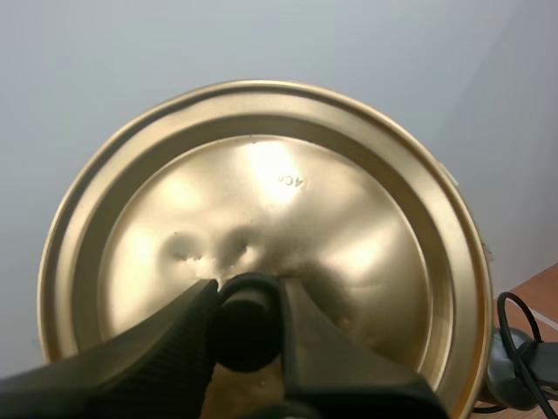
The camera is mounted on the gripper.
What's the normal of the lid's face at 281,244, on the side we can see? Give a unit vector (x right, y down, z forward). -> (-0.09, -0.04, -0.99)
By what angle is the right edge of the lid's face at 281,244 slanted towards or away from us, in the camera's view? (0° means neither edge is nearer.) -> towards us by 5 degrees
